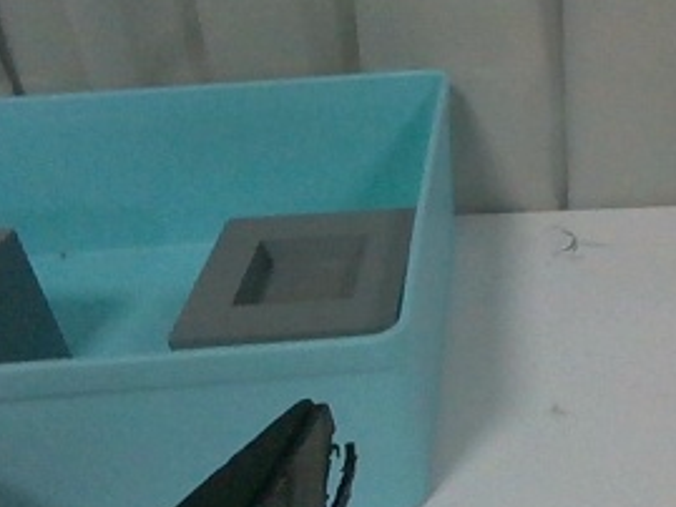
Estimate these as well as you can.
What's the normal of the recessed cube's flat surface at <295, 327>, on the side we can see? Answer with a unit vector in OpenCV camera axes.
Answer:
[-0.17, -0.82, -0.54]
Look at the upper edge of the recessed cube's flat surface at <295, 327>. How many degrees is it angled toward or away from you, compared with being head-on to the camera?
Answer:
away by 53°
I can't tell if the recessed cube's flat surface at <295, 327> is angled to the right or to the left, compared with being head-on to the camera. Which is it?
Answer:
left
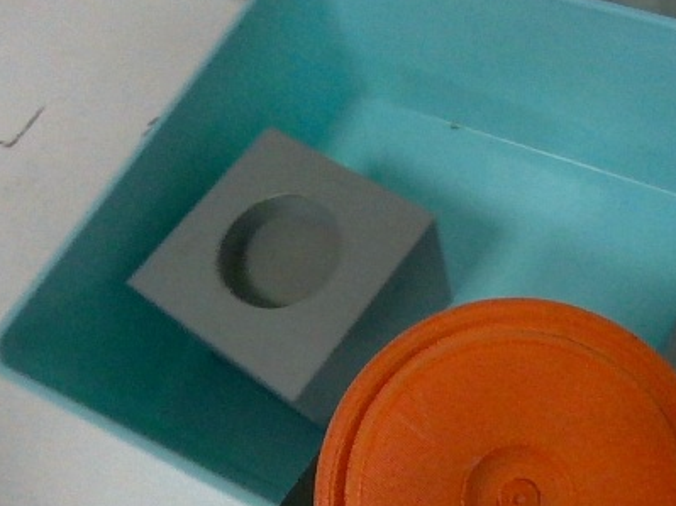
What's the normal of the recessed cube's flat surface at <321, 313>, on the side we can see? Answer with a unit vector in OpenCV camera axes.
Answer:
[-0.19, -0.49, -0.85]
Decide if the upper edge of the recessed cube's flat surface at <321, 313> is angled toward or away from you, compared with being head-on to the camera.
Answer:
away
